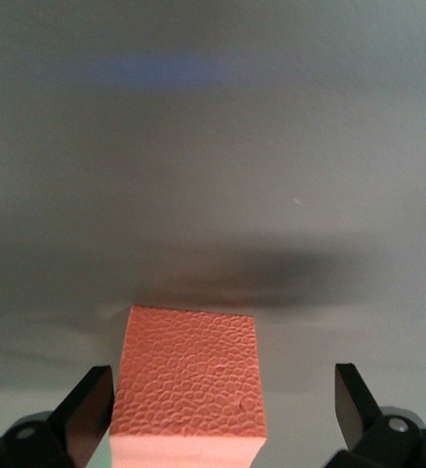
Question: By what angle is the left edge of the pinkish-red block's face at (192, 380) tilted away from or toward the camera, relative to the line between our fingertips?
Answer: Toward by 13 deg

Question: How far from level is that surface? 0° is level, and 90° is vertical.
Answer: 89 deg

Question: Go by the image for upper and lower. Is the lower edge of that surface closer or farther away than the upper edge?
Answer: Closer

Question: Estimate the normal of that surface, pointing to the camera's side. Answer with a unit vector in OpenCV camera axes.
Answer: [0.16, -0.80, -0.58]

